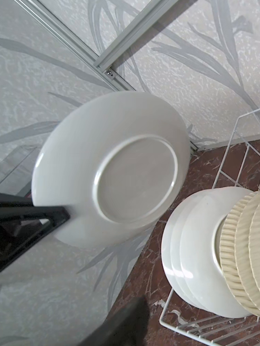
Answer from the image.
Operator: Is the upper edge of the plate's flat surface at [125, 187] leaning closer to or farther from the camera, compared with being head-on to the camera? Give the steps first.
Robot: Normal (right, down, forward): [0.52, 0.41, -0.75]
Result: closer
